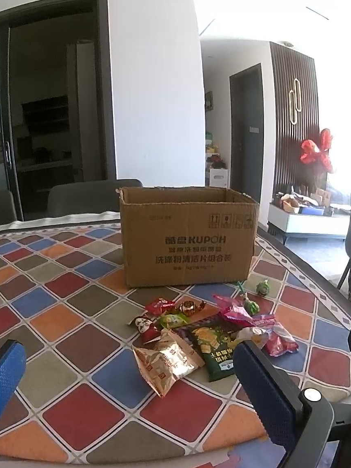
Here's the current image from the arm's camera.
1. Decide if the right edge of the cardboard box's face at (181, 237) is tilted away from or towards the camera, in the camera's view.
away from the camera
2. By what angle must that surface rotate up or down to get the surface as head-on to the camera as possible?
turn it 23° up
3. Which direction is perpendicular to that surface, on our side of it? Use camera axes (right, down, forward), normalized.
(0.18, 0.37, -0.91)
